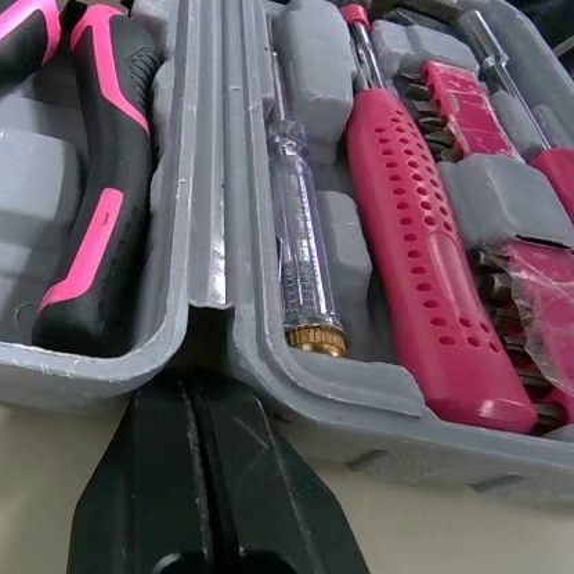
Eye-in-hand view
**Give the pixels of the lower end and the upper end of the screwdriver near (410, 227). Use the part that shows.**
(477, 441) and (340, 9)

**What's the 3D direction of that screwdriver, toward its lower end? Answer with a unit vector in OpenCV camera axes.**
x=0.09, y=0.76, z=-0.64

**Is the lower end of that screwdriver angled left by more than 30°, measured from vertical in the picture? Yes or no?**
No

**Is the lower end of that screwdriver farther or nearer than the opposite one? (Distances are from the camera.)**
Nearer

